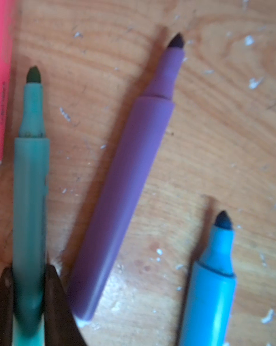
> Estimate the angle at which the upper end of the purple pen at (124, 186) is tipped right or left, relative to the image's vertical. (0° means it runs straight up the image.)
Right by 21 deg.
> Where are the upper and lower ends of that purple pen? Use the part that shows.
(181, 33) and (73, 321)
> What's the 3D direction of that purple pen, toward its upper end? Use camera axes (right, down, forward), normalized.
(0.34, -0.94, -0.01)
